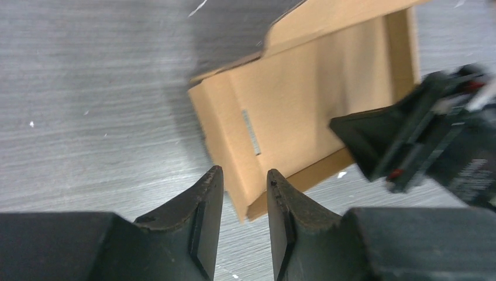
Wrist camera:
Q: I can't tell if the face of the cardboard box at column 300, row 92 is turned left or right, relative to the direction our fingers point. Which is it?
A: right
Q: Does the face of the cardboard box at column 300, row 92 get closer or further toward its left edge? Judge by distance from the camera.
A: closer
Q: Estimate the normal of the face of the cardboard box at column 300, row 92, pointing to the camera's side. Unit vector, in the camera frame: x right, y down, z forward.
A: [0.37, 0.19, -0.91]
